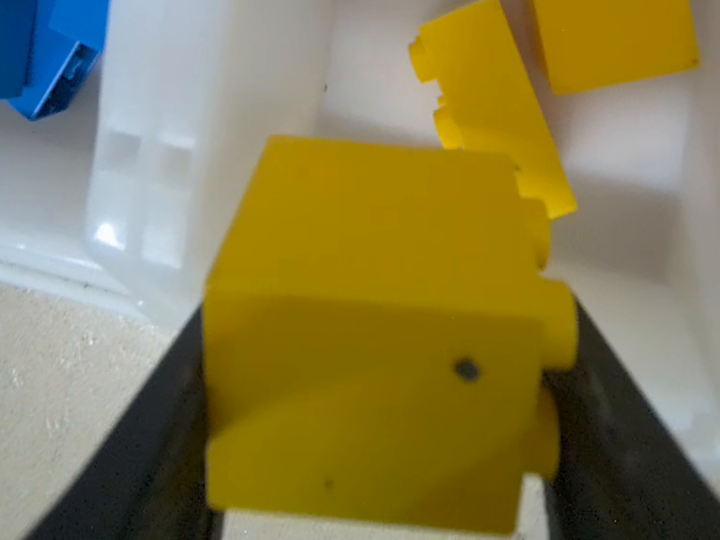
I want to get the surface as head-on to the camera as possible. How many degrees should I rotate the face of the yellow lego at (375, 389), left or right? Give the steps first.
Normal (right, down, forward): x=0.00, y=0.54, z=-0.84
Result: turn it 2 degrees left
